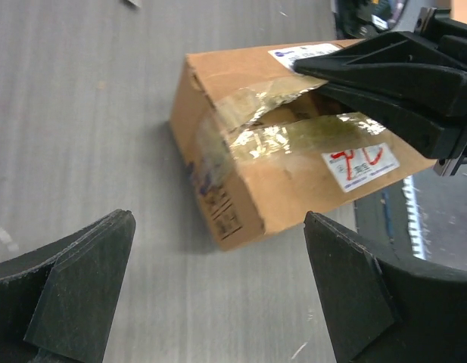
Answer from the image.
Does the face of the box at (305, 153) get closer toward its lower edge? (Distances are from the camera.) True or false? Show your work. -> Normal (right, down, forward): (0.37, -0.24, -0.90)
Result: true
